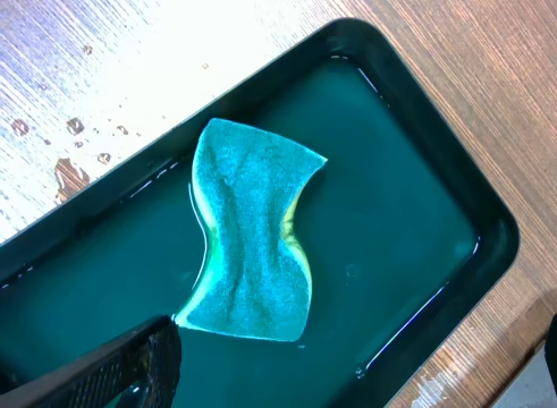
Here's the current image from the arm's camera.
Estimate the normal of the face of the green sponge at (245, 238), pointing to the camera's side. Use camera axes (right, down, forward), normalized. [0.07, -0.05, -1.00]
